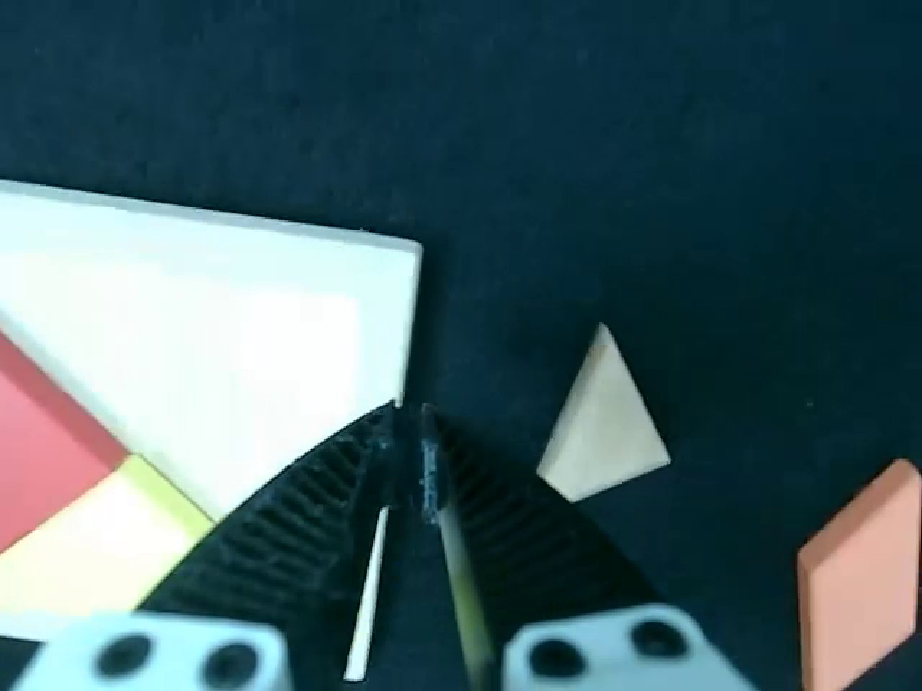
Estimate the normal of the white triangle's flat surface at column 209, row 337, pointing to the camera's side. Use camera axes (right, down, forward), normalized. (-0.02, 0.41, -0.91)
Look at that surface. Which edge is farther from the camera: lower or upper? Lower
